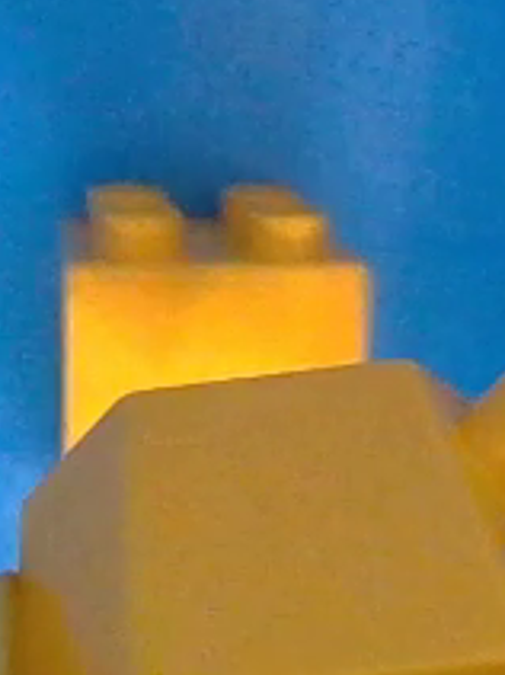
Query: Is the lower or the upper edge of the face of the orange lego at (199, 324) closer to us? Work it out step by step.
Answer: Normal (right, down, forward): x=0.11, y=0.19, z=-0.98
Result: the upper edge
